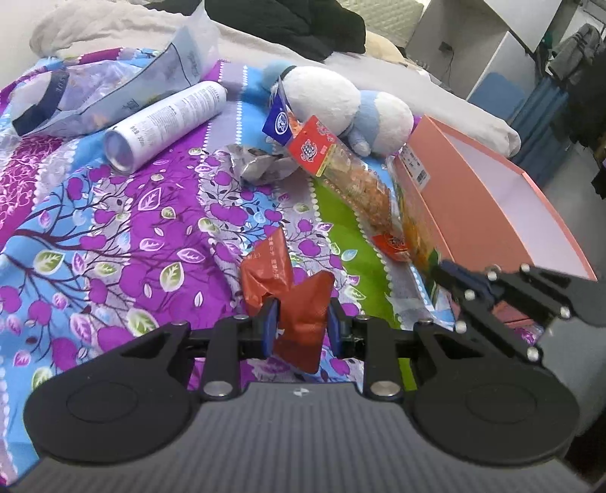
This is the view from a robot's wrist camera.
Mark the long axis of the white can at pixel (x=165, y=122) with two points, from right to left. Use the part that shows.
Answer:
(x=225, y=90) and (x=108, y=160)
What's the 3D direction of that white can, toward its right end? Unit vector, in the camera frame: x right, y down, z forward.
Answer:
(0.30, -0.67, 0.67)
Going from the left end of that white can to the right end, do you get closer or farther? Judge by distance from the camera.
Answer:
Farther
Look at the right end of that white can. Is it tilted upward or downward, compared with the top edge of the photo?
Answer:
Upward
